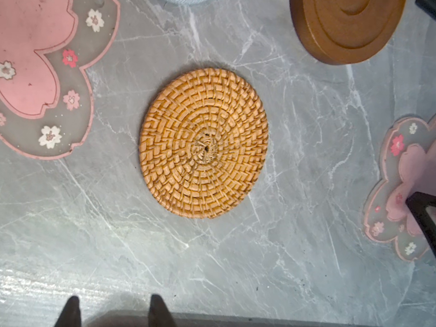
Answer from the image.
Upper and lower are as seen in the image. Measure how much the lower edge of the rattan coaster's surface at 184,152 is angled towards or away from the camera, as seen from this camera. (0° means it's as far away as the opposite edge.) away by 11 degrees
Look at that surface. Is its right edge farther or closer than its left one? farther
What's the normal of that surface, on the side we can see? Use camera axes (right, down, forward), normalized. x=0.56, y=0.21, z=-0.80
